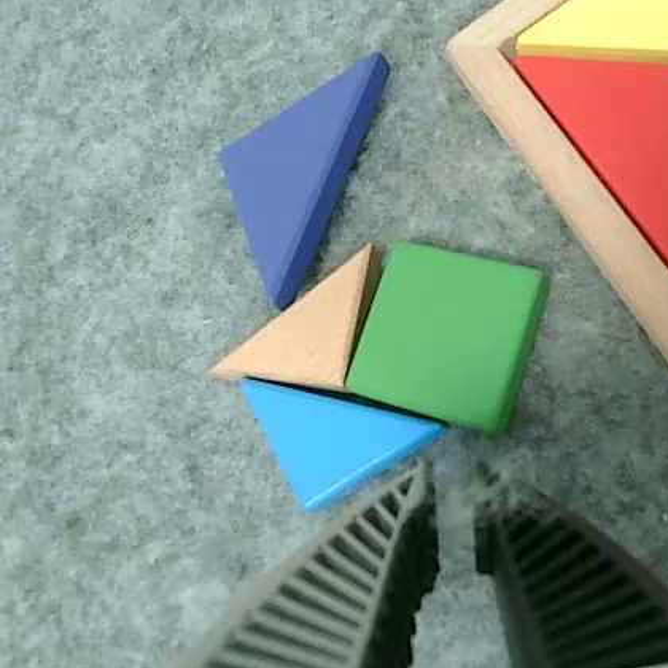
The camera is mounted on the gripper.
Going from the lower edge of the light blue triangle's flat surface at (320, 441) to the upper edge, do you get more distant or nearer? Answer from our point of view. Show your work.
Normal (right, down, forward): x=-0.46, y=-0.29, z=-0.84
Result: more distant
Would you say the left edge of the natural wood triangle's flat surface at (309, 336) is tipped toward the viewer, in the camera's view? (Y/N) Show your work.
Normal (right, down, forward): x=-0.50, y=-0.33, z=-0.80
Result: N
